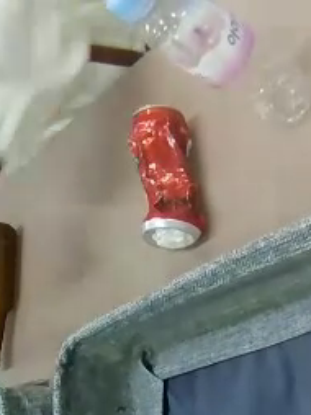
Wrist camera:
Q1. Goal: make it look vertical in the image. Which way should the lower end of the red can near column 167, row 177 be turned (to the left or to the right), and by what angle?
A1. Turn it 10 deg to the left

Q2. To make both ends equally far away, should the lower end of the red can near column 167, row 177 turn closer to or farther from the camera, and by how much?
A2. Turn it 33 deg farther from the camera

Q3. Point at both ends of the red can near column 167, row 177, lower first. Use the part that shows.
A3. column 179, row 249 and column 154, row 105

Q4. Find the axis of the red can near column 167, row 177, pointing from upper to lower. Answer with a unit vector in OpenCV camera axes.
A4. [0.11, 0.86, -0.49]

